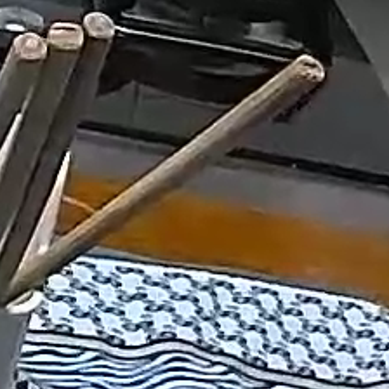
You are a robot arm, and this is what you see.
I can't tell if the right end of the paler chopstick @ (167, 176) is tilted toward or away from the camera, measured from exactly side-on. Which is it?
toward

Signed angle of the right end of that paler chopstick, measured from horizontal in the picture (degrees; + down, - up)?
-37

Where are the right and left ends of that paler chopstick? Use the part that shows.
(319, 58) and (8, 288)

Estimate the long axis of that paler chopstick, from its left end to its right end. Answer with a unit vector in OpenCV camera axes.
[0.69, -0.46, -0.55]

